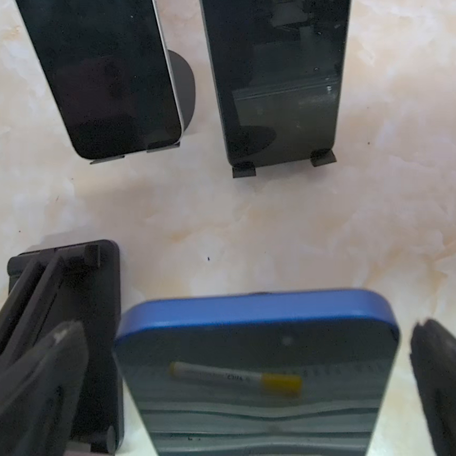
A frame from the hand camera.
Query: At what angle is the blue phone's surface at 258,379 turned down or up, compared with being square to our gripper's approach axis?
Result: Down by 3°.
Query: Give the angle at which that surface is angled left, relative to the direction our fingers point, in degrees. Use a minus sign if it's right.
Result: 1
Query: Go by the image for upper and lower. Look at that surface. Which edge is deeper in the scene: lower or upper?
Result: The lower edge.
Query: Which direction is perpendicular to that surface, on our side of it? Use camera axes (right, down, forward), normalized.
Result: x=-0.04, y=0.67, z=-0.74
